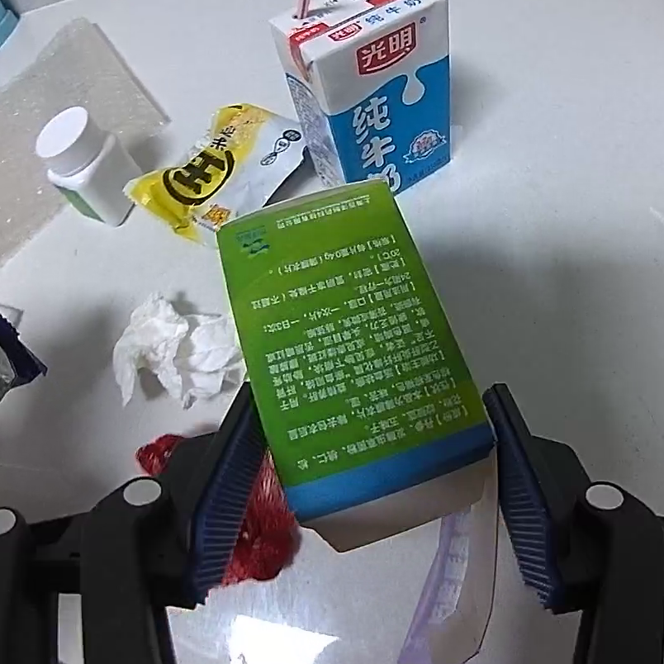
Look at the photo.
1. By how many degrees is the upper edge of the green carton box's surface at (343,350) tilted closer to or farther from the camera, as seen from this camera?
17 degrees farther from the camera.
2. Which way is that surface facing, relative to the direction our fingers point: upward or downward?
Upward.
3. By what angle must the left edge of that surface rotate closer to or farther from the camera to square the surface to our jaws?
0 degrees.
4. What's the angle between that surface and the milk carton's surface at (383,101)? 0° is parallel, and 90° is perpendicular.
85 degrees.
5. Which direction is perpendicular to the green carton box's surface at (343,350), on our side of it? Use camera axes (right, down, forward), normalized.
x=-0.08, y=-0.33, z=-0.94
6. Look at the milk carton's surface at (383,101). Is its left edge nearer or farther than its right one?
Nearer.
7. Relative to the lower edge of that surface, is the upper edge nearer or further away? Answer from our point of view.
Nearer.
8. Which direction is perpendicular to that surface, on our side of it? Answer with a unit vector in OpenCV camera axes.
x=0.52, y=0.76, z=-0.40
